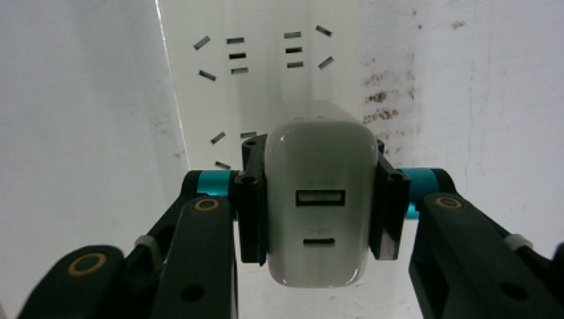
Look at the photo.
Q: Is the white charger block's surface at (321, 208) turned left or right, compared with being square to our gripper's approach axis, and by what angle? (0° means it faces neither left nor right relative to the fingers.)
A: 1 deg right.
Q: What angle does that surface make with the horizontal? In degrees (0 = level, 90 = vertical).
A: 6 deg.
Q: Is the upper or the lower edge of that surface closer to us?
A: The upper edge.
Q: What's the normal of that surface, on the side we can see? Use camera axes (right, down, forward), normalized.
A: x=0.03, y=0.29, z=-0.96
